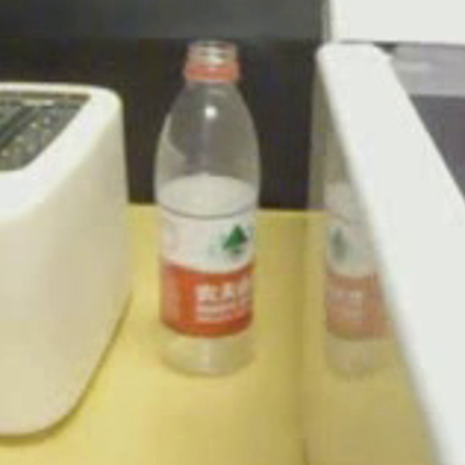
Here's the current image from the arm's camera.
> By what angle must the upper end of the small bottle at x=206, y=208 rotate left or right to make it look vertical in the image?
0 degrees
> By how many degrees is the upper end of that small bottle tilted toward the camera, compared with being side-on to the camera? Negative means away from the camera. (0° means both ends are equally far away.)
16
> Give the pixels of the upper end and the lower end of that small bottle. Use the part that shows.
x=208, y=42 and x=209, y=375
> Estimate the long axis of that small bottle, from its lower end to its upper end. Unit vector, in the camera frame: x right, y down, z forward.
x=0.00, y=-0.95, z=-0.30
